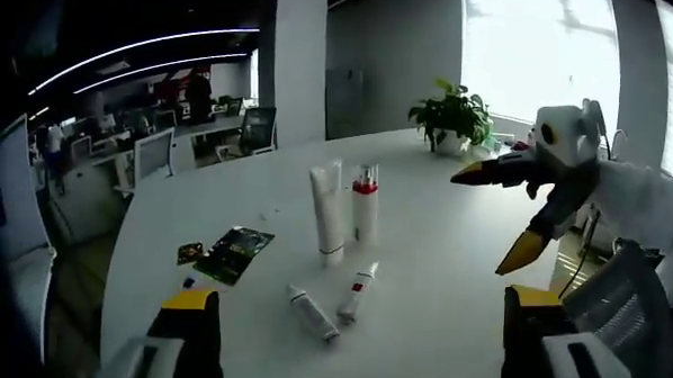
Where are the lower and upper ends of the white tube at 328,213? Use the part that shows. 333,265 and 325,160
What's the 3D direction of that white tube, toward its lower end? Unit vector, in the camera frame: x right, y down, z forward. x=0.04, y=0.92, z=0.38
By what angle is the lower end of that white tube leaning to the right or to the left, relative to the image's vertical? right by 4 degrees
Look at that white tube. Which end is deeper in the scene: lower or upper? lower
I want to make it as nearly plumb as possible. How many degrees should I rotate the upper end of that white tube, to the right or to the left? turn it right by 1 degree
